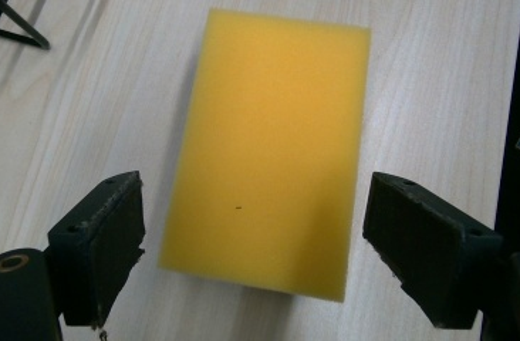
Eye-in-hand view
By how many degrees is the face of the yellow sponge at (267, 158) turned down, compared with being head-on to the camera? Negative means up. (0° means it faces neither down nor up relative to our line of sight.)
-13
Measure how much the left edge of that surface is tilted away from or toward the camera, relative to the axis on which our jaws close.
1 degree away.
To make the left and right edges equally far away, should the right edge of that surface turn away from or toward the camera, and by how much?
Turn it 6 degrees toward the camera.
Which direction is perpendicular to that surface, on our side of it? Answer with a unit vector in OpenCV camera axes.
x=0.08, y=-0.19, z=-0.98
